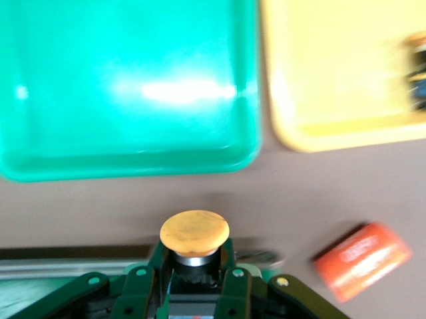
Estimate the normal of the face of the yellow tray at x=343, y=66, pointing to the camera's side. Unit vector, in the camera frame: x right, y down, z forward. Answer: (0.05, 0.13, -0.99)
